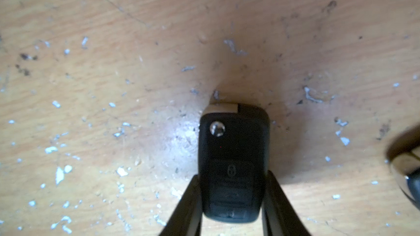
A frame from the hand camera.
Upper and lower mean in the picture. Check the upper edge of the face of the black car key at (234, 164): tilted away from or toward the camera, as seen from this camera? Toward the camera.
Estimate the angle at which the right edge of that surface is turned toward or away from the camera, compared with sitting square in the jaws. Toward the camera by 4 degrees.
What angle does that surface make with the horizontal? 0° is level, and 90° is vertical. 8 degrees.
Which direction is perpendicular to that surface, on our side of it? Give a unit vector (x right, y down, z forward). x=-0.17, y=0.34, z=-0.92
